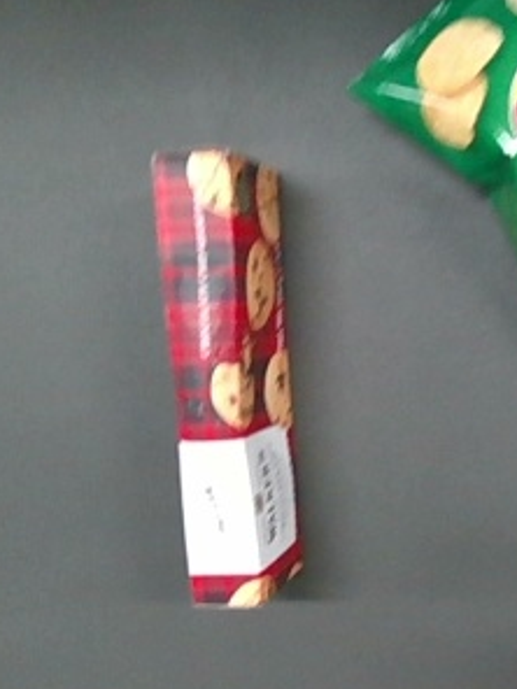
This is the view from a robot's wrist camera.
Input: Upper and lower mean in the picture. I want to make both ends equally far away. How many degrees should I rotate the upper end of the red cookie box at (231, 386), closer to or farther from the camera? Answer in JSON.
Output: {"turn": "farther", "degrees": 2}
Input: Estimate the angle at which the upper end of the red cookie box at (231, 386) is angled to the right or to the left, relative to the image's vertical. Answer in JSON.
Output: {"direction": "left", "degrees": 4}
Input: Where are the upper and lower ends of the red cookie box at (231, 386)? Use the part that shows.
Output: (216, 150) and (246, 607)
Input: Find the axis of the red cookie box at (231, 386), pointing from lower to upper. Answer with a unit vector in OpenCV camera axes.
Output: x=-0.05, y=-1.00, z=0.01
